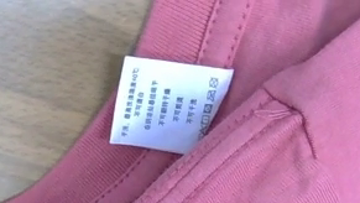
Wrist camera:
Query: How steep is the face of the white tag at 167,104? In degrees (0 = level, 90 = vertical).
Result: 0 degrees
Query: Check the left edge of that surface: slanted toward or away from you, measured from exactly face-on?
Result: Toward
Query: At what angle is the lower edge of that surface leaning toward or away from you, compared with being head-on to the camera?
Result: Away by 5 degrees
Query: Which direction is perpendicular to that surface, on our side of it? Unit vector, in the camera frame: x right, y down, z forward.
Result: [0.18, 0.08, -0.98]
